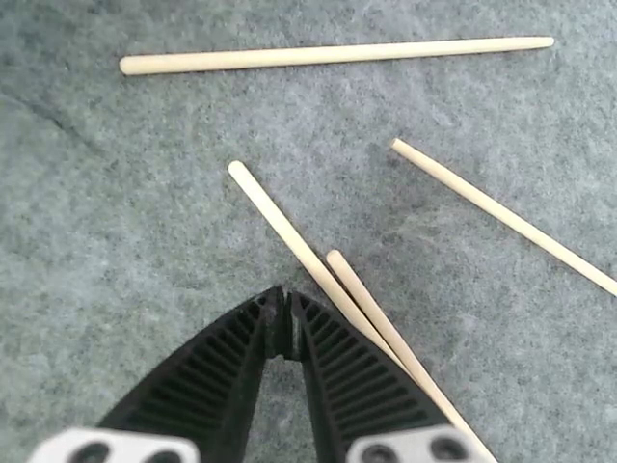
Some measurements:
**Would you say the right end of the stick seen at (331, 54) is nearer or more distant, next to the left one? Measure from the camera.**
More distant

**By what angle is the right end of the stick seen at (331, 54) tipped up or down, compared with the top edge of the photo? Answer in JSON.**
{"direction": "up", "degrees": 3}

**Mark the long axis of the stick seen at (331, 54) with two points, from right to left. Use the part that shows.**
(553, 42) and (119, 66)

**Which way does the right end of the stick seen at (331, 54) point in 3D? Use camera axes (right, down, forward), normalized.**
x=0.91, y=-0.20, z=0.35

